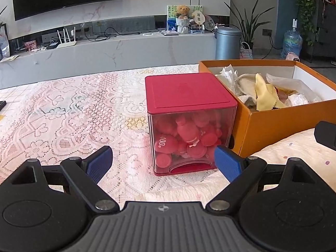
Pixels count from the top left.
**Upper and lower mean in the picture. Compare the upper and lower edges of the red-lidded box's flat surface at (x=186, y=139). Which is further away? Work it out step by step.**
Normal (right, down, forward): [0.12, 0.56, -0.82]
Result: The lower edge.

